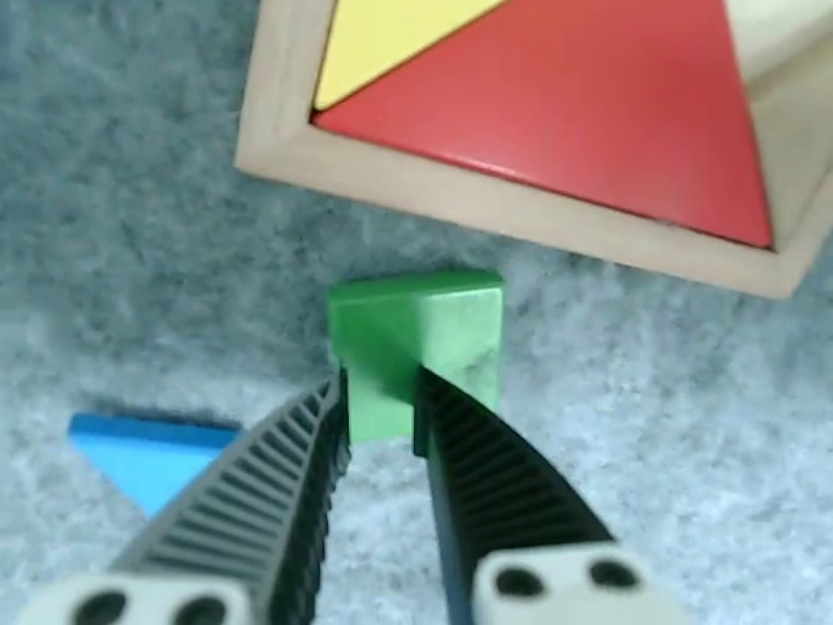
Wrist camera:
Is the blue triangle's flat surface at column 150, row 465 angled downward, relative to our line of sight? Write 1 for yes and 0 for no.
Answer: 1
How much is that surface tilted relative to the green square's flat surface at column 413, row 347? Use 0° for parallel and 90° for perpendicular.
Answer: 1°
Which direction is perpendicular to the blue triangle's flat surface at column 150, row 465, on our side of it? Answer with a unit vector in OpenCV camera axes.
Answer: [0.24, 0.46, -0.85]
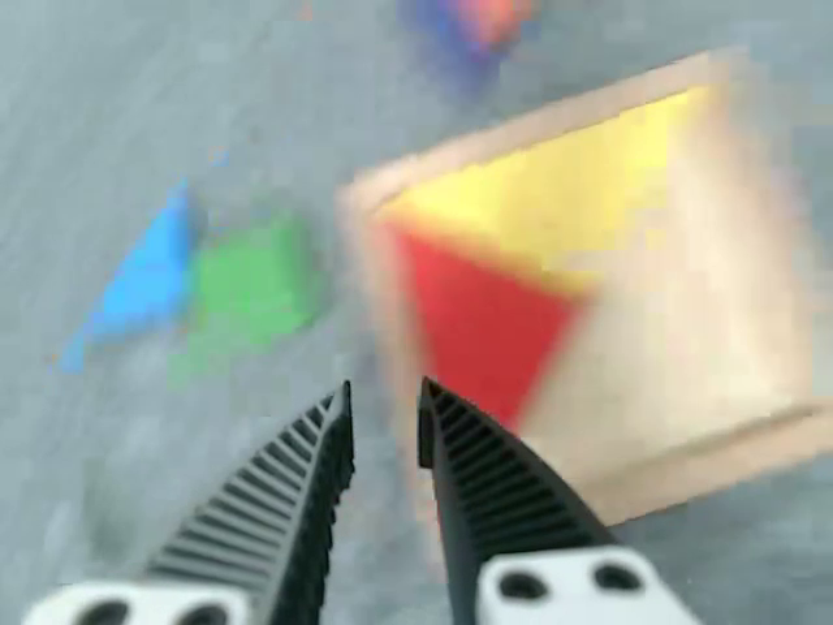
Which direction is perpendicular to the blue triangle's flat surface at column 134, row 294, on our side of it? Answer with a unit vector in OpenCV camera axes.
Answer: [-0.06, -0.03, -1.00]
